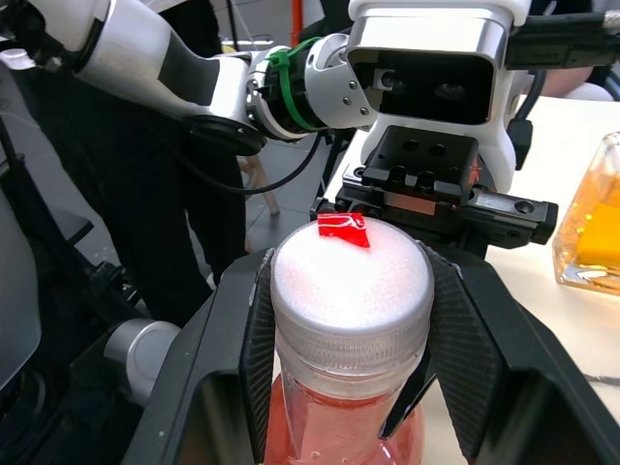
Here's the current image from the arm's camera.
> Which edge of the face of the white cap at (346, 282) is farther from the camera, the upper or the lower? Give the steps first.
Normal (right, down, forward): x=-0.04, y=-0.73, z=-0.68
Result: the upper edge
